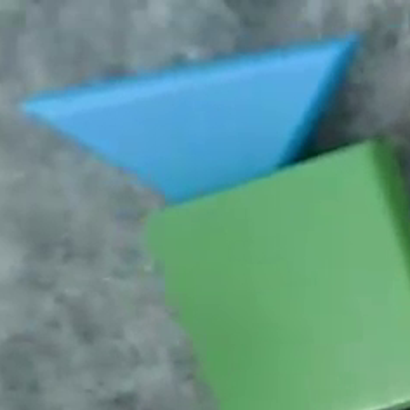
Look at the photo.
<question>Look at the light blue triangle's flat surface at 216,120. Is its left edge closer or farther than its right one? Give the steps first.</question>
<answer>Normal (right, down, forward): x=-0.46, y=0.11, z=-0.88
Result: Farther</answer>
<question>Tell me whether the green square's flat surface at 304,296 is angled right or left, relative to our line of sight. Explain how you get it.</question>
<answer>Normal (right, down, forward): x=-0.50, y=0.04, z=-0.86
Result: Left</answer>
